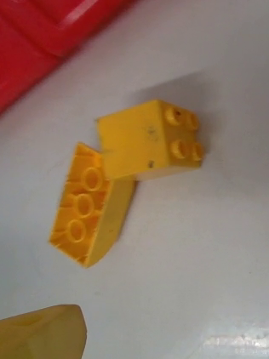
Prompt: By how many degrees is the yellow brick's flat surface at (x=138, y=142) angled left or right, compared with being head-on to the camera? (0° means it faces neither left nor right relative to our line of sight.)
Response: 37 degrees left

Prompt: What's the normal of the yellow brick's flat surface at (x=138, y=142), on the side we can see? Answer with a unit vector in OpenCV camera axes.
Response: [-0.61, 0.03, -0.79]

